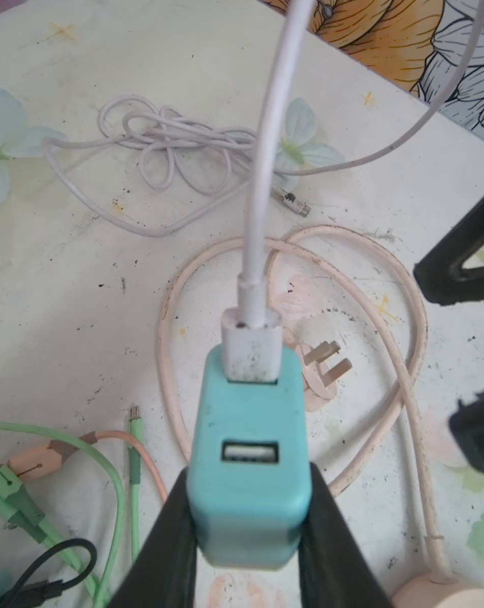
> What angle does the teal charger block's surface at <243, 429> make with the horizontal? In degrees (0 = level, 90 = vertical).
20 degrees
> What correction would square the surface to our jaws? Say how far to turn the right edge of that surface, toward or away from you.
Turn it toward me by 1 degree
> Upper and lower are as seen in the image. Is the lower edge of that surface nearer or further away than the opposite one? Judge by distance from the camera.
Nearer
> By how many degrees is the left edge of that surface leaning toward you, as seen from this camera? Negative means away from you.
1
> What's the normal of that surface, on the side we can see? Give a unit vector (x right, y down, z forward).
x=0.01, y=-0.66, z=-0.75
